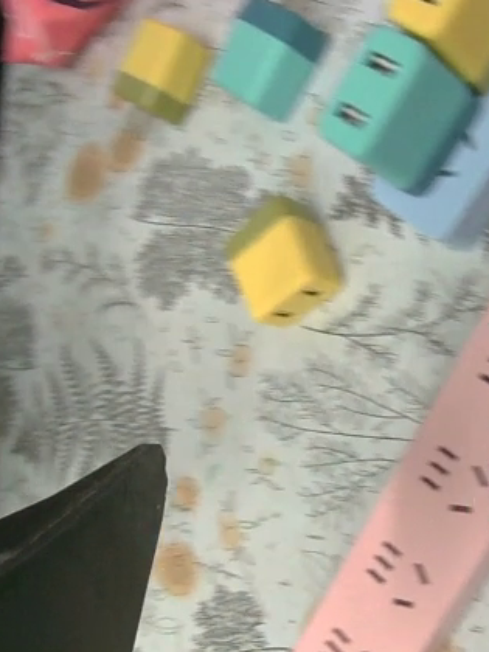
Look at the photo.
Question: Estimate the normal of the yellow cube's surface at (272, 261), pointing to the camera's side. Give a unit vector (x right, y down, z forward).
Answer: (-0.65, -0.09, -0.75)

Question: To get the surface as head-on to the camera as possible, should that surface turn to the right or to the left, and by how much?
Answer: Turn it 39 deg right.

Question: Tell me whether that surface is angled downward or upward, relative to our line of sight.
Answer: Up.

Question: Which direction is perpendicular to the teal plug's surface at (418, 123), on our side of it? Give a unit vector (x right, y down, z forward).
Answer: (0.53, 0.51, -0.67)

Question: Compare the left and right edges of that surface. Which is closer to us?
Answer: Left.

